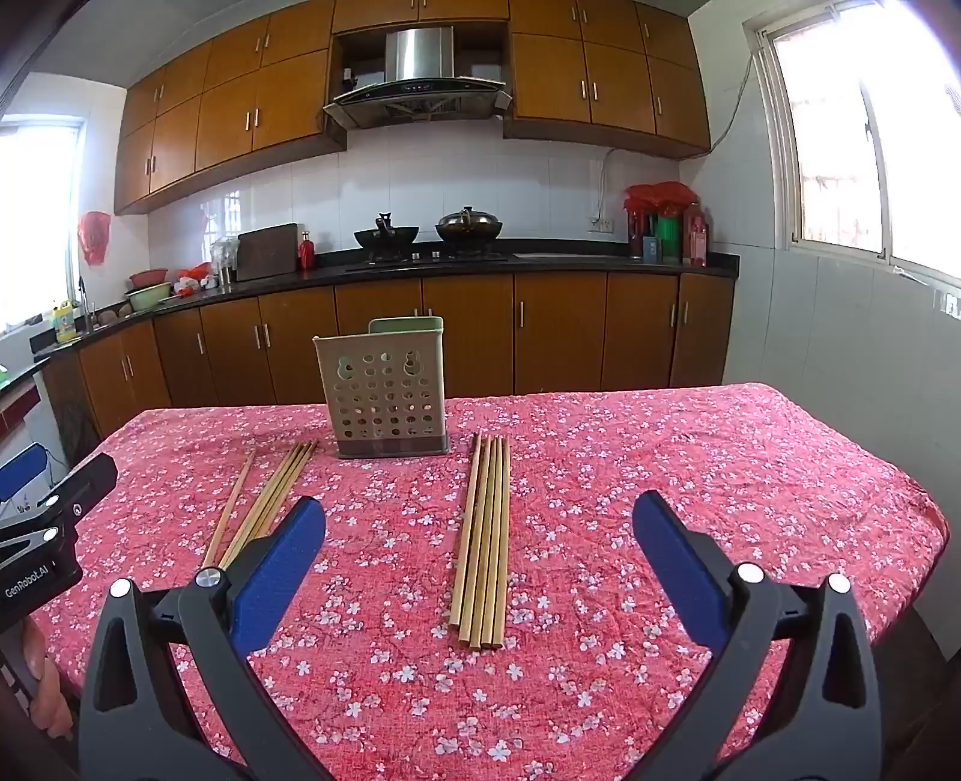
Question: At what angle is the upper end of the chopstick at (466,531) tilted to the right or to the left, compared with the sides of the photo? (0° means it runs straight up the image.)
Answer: Right by 7°

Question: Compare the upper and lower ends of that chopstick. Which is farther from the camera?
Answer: Upper

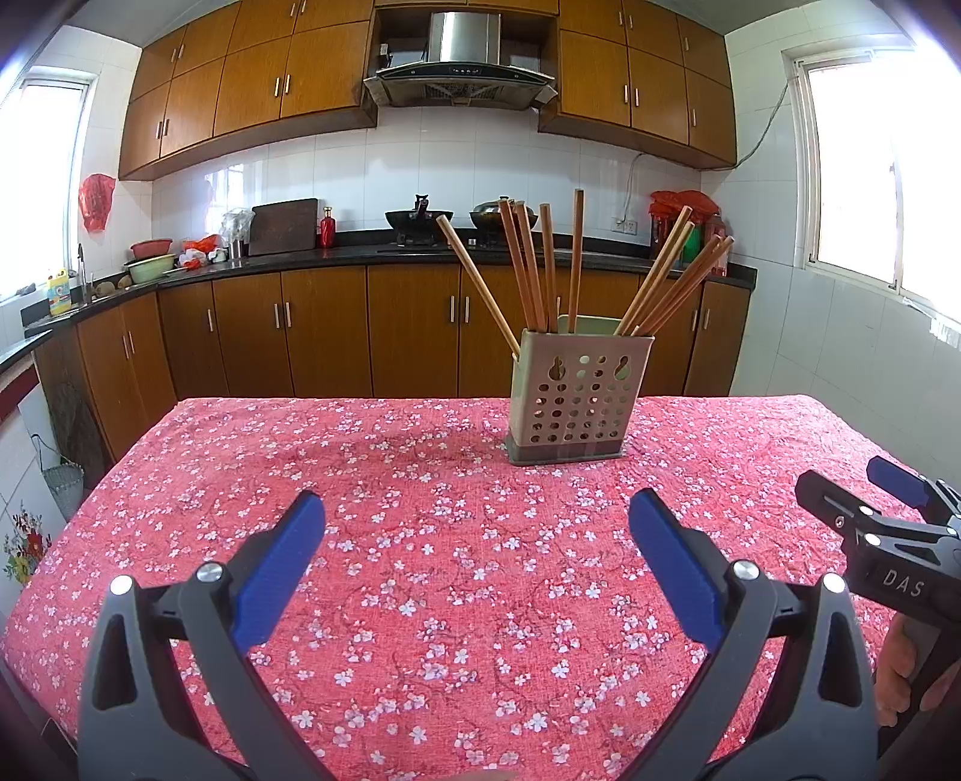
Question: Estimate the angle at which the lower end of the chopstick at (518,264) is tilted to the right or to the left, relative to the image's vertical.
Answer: Right by 13°

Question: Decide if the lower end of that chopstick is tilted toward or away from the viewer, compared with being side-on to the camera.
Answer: Away

